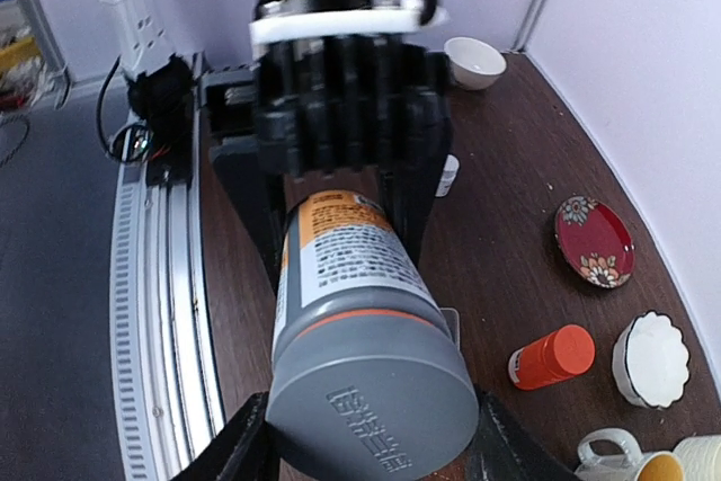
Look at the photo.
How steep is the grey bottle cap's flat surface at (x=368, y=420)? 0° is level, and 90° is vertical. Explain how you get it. Normal (right, down, forward): (0.04, 0.31, -0.95)
Up: (0.11, -0.47, -0.88)
Result: 46 deg
